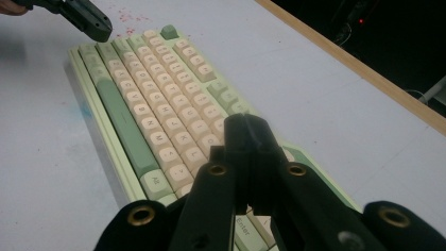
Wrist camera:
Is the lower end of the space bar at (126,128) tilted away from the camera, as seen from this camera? No.
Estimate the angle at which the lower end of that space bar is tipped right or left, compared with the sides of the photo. Right by 27 degrees.
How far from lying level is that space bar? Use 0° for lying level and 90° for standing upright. 0 degrees.
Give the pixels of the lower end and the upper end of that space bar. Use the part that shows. (149,173) and (101,80)
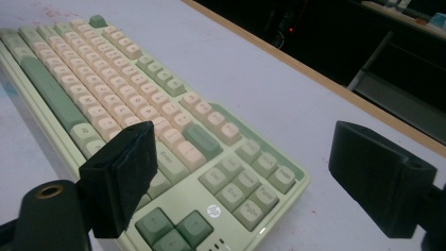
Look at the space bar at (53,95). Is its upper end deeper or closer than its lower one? Deeper.
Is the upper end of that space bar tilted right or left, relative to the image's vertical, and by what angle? Left by 37 degrees.
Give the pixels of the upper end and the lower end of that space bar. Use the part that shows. (25,57) and (77,127)
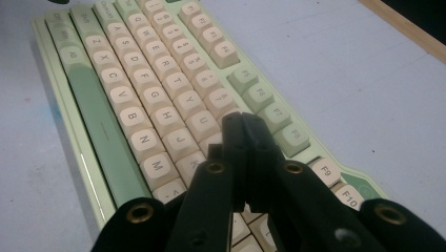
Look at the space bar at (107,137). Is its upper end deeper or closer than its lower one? Deeper.
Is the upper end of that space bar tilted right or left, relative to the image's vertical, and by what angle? Left by 22 degrees.
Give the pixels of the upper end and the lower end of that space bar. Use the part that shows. (78,65) and (133,205)
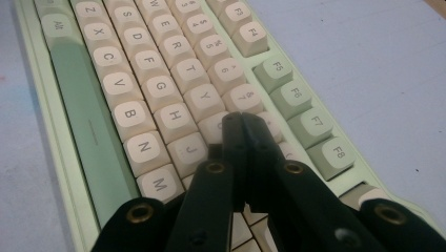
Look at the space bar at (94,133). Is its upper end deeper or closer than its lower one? Deeper.
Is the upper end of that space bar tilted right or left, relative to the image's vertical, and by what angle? Left by 18 degrees.
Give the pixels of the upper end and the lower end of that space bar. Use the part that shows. (64,41) and (121,218)
